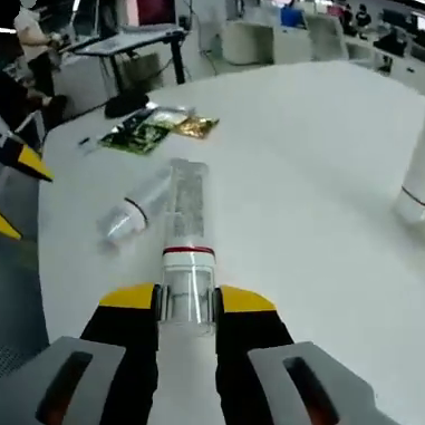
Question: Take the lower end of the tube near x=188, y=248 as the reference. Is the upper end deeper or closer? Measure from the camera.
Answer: Deeper.

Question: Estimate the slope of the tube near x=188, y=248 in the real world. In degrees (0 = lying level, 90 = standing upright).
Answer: 2°.

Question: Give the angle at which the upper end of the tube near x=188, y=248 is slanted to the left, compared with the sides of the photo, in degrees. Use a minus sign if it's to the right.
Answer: 1

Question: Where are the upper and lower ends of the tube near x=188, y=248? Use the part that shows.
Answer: x=187, y=159 and x=188, y=335

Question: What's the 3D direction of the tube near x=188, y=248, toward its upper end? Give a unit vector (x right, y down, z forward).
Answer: [-0.08, -0.77, 0.64]

